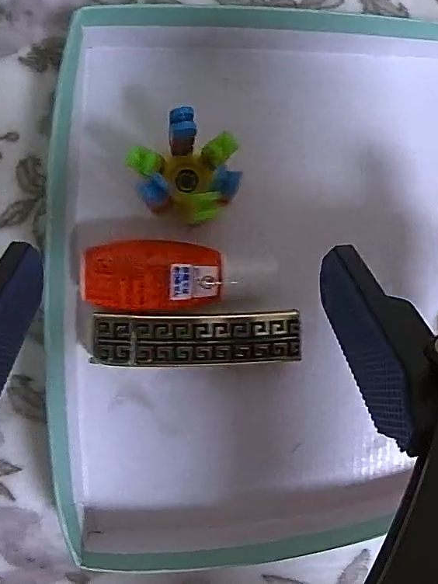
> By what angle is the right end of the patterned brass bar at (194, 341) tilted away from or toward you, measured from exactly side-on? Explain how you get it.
Ends: right (301, 335); left (87, 341)
Axis, left to right (right, down, forward): (0.99, -0.03, 0.15)
Result: Away from me by 6 degrees.
